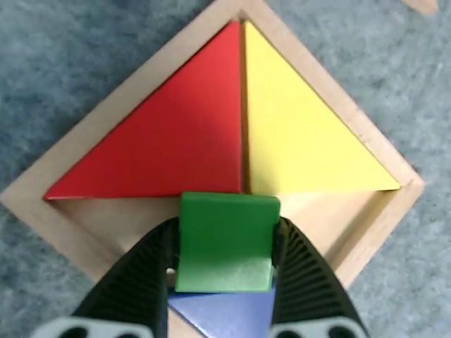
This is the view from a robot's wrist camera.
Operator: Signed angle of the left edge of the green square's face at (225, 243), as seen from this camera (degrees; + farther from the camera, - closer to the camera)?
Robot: -9
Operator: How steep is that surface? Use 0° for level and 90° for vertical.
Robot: 6 degrees
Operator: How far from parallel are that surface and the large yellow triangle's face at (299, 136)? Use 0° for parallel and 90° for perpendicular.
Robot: 6 degrees
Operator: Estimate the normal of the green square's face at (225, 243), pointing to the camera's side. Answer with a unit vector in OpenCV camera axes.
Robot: [0.14, 0.06, -0.99]
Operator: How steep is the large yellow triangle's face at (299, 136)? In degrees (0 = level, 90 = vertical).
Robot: 1 degree
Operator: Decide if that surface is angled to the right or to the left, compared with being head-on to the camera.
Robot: to the right
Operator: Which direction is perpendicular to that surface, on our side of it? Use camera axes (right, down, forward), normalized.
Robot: [0.22, 0.00, -0.97]
